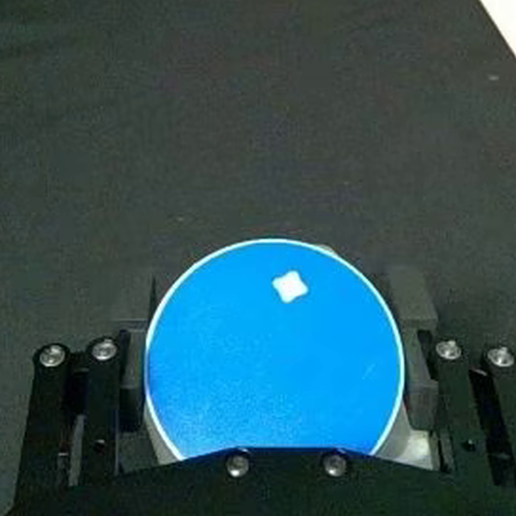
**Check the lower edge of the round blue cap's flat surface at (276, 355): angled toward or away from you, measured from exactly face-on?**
Toward.

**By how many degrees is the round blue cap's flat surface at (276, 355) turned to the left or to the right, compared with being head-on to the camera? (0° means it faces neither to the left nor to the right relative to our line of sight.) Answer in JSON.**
{"direction": "left", "degrees": 2}

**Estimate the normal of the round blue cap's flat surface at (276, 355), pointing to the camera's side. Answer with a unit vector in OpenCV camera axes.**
x=-0.05, y=-0.57, z=-0.82

